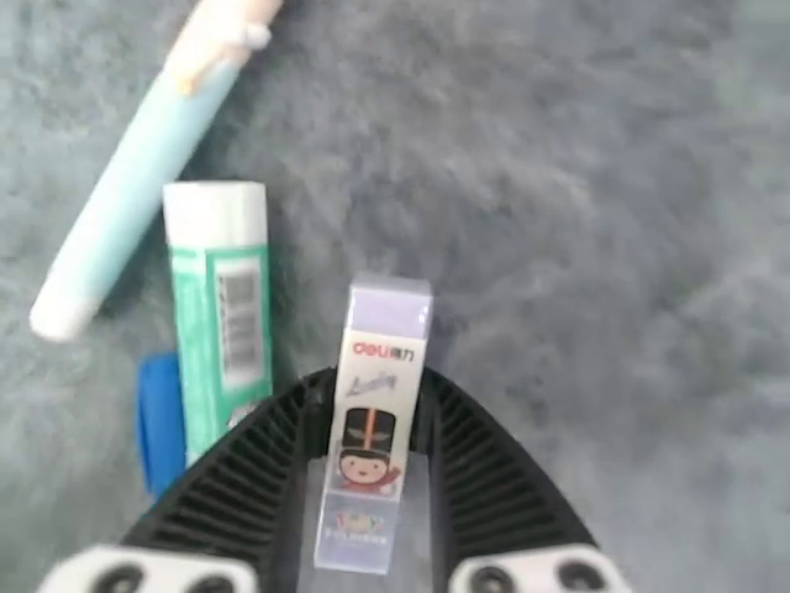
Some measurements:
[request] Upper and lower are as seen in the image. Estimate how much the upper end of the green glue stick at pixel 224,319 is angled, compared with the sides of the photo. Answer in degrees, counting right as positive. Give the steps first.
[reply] Ends: upper 223,181; lower 224,460
Result: 0
